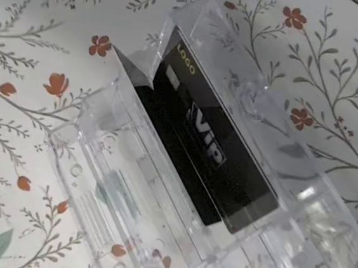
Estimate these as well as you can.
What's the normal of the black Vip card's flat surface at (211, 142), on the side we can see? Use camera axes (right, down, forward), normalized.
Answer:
x=-0.77, y=0.23, z=-0.59
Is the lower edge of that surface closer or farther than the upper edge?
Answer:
Farther
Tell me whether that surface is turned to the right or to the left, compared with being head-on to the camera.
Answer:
To the left
